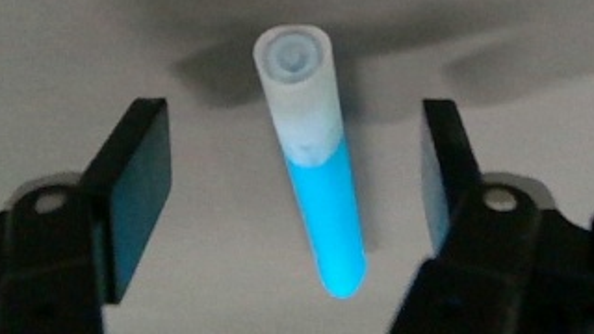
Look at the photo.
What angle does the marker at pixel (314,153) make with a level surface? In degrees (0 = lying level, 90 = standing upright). 1°.
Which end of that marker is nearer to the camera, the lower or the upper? Upper.
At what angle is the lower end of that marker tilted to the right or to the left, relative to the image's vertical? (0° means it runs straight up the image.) 14° right.
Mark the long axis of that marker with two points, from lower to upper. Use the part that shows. (350,296) and (282,25)
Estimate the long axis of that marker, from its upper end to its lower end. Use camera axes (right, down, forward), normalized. (0.14, 0.43, 0.89)
